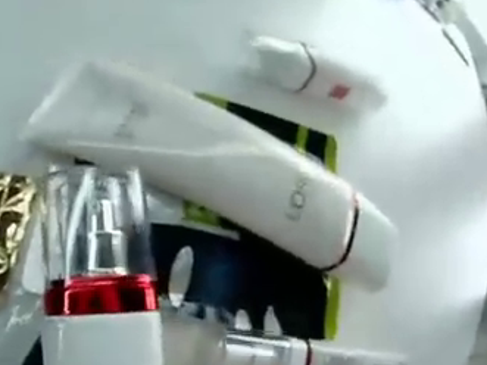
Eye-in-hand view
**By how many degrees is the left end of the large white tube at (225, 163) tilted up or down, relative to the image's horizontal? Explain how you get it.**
Ends: left (40, 82); right (388, 278)
Result: 29 degrees up

